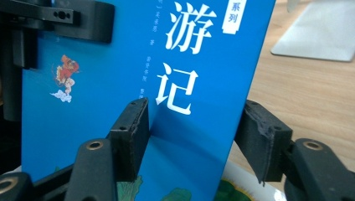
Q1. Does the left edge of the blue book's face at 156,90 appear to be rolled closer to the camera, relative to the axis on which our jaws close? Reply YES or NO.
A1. NO

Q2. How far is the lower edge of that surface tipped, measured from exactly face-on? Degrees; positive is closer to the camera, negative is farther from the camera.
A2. -3

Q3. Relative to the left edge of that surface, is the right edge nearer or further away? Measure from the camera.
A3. Nearer

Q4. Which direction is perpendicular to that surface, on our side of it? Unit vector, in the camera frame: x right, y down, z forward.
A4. x=-0.38, y=0.10, z=-0.92

